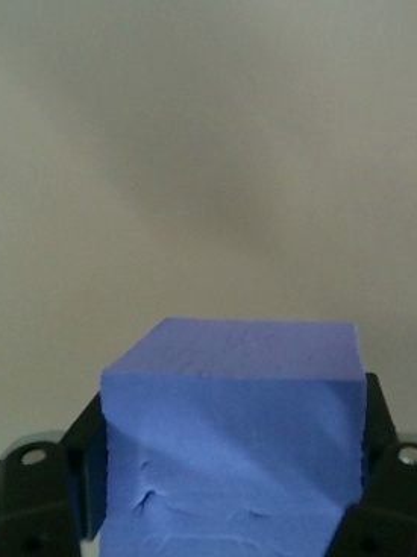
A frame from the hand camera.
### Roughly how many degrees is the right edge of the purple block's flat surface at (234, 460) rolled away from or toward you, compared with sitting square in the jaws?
3° toward

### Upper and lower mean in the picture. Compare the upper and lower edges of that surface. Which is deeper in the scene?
lower

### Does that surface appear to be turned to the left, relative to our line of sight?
yes

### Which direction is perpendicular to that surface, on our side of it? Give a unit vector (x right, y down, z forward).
x=-0.18, y=0.14, z=-0.97

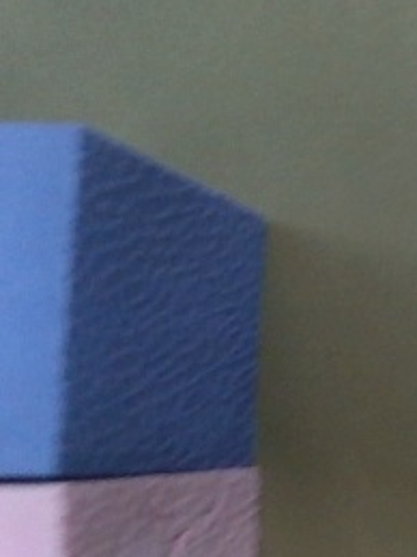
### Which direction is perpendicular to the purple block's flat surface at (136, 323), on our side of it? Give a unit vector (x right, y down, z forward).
x=0.86, y=-0.02, z=-0.52

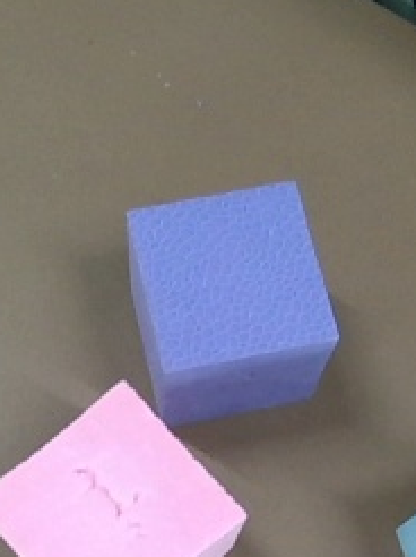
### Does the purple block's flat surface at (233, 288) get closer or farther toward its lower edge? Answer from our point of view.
closer

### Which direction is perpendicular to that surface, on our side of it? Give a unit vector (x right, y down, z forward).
x=0.04, y=-0.45, z=-0.89

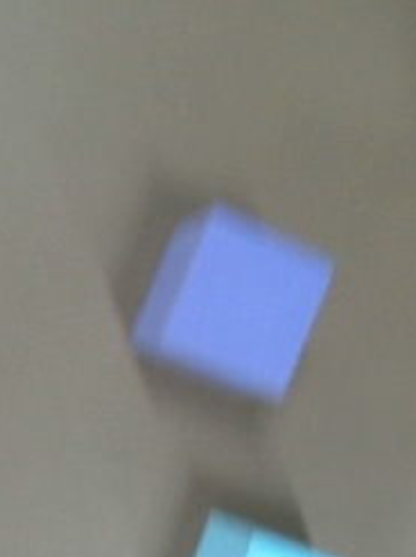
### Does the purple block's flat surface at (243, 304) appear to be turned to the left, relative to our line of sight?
no

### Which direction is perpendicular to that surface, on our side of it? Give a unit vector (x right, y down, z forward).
x=0.31, y=-0.09, z=-0.95

